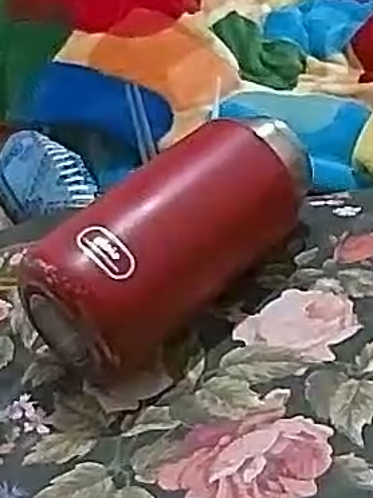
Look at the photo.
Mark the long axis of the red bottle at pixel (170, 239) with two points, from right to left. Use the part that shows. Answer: (299, 140) and (46, 343)
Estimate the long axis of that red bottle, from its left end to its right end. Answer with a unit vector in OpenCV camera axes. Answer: (0.68, -0.54, 0.49)
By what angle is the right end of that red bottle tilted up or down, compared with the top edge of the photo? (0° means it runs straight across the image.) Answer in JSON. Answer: {"direction": "up", "degrees": 39}
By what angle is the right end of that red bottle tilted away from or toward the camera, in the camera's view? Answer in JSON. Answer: {"direction": "away", "degrees": 30}
